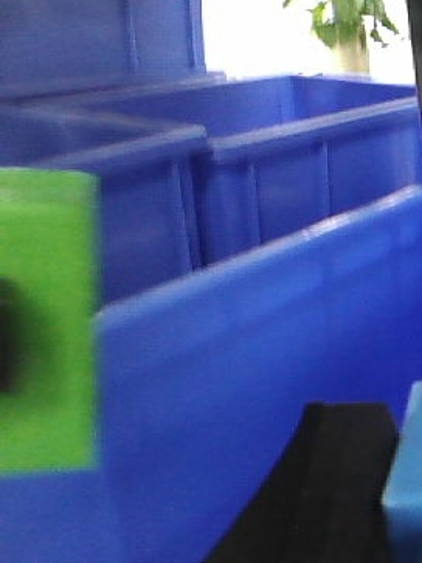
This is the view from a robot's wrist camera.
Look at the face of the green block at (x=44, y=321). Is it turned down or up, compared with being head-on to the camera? Down
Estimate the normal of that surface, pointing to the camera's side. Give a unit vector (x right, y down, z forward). x=0.22, y=0.25, z=-0.94
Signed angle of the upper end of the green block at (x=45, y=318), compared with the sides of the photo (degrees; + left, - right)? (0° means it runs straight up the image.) 0
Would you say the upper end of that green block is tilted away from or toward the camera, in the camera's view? Toward the camera
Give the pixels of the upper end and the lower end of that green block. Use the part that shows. (x=46, y=169) and (x=44, y=471)
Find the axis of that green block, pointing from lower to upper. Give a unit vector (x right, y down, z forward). x=0.03, y=-0.97, z=-0.25
